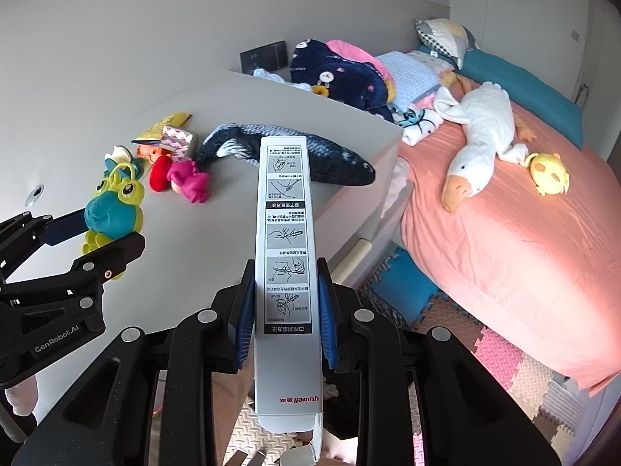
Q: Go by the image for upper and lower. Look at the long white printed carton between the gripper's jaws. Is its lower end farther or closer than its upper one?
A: closer
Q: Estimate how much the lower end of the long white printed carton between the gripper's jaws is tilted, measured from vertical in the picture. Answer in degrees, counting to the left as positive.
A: -2
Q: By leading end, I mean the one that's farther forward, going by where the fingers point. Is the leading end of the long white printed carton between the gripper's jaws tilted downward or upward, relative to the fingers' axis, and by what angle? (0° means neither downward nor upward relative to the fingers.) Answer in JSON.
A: {"direction": "up", "degrees": 45}
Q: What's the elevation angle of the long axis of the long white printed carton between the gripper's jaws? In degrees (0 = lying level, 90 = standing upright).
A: 11 degrees
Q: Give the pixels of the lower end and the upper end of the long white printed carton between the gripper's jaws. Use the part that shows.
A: (290, 432) and (281, 135)
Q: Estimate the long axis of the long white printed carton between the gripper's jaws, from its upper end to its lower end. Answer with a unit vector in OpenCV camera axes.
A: [0.07, 0.92, -0.39]
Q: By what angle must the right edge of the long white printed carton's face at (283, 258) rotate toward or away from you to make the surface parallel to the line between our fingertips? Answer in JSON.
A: {"turn": "none", "degrees": 0}
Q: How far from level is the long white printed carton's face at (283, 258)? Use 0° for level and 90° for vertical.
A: 12 degrees
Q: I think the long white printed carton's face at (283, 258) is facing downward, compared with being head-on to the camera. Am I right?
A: no
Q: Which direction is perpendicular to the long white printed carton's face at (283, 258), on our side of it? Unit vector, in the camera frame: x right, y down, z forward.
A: [0.08, -0.41, -0.91]
